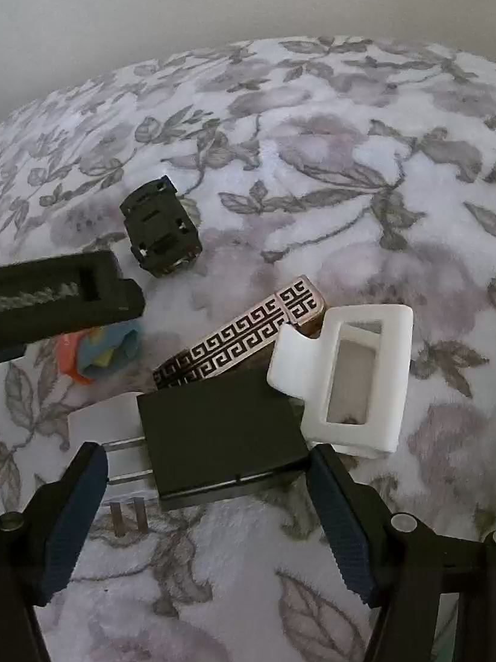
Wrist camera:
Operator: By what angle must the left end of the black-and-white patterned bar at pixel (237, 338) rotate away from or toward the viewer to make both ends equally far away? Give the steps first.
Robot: Ends: left (156, 387); right (318, 290)
Axis, right to left (right, down, forward): (-0.86, 0.51, 0.04)
Result: turn it toward the viewer by 5 degrees
